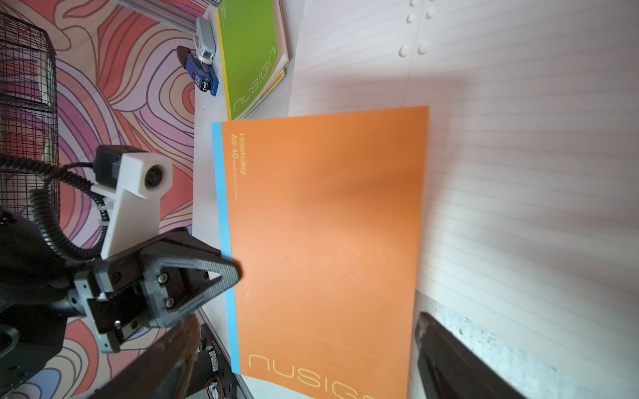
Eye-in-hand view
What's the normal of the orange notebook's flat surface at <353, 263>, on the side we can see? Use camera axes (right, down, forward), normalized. [-0.28, 0.11, -0.95]
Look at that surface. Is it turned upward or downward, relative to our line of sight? Down.
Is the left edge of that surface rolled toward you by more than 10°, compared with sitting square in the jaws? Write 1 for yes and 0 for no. 0
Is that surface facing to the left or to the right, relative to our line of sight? Left.
